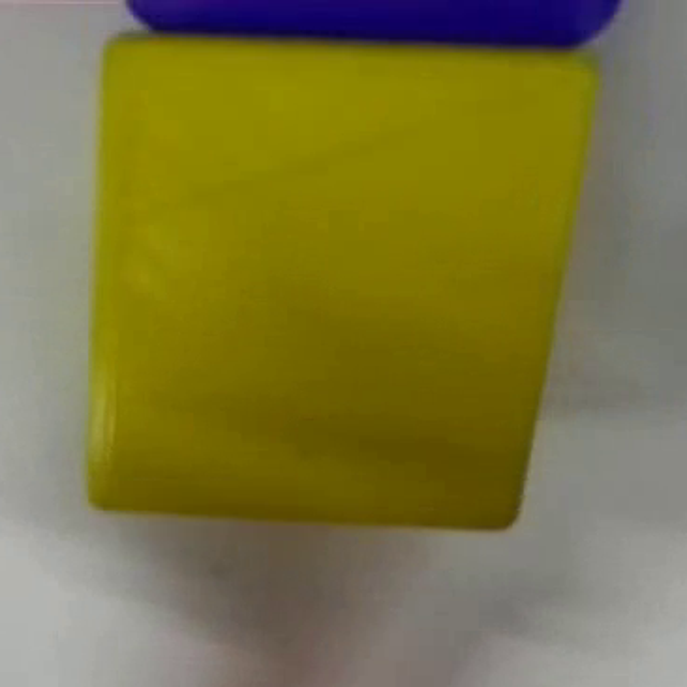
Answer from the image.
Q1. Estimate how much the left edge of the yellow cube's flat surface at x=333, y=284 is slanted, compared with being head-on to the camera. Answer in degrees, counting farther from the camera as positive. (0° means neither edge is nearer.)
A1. -5

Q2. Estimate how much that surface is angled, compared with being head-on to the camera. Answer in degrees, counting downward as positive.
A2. 9

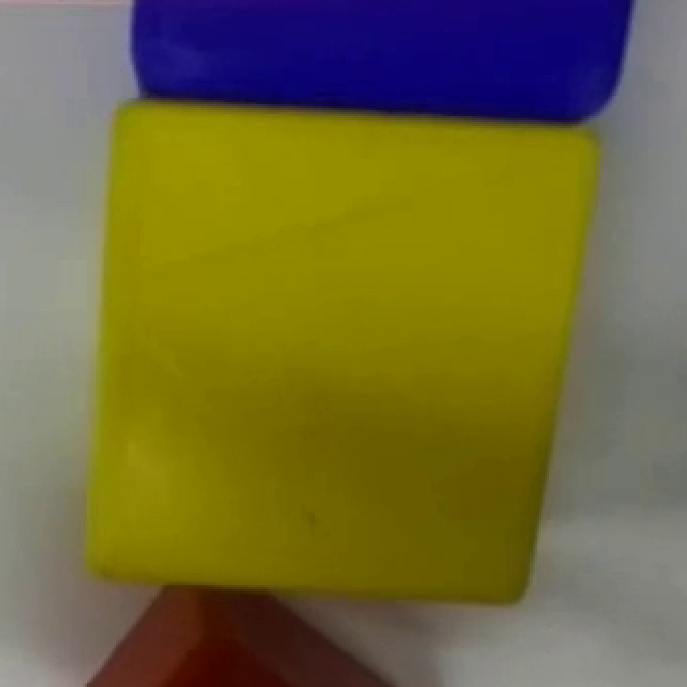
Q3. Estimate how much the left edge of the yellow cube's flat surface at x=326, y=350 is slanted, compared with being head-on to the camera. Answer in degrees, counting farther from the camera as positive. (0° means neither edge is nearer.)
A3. -6

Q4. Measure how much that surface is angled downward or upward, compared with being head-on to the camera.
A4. Down by 4 degrees.

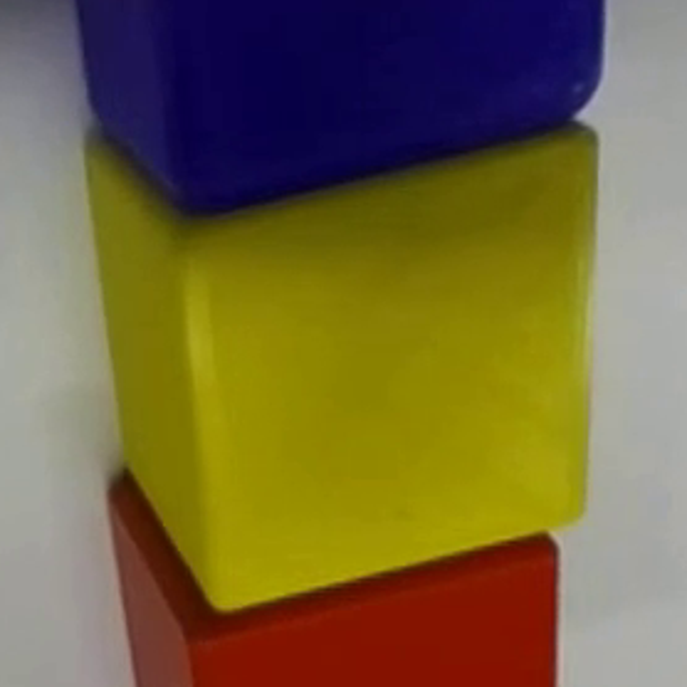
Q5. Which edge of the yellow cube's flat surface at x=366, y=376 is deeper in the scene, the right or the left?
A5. Right.

